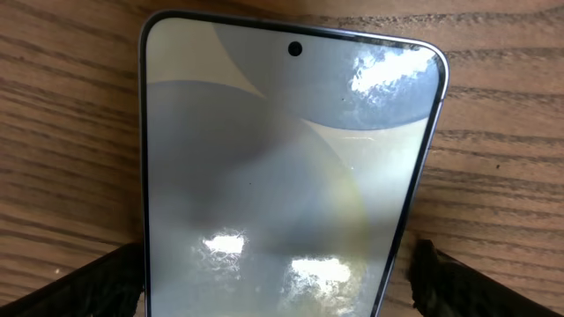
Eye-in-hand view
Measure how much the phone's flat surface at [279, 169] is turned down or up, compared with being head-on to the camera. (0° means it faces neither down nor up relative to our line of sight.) 21° down.
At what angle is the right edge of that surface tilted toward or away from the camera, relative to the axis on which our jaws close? 1° toward the camera.
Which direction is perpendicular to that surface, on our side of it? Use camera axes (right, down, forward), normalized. [-0.02, 0.32, -0.95]
